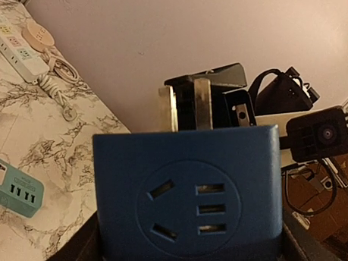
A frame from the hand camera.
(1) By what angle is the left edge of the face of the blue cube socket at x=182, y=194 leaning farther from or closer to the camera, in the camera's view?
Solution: Farther from the camera by 2 deg.
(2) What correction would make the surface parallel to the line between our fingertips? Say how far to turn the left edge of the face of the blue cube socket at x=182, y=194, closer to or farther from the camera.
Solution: 0 deg.
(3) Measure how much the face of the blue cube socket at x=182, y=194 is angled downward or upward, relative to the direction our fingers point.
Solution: Upward by 36 deg.
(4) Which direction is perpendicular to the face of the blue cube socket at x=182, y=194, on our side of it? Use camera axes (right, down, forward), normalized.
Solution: x=-0.07, y=-0.02, z=-1.00
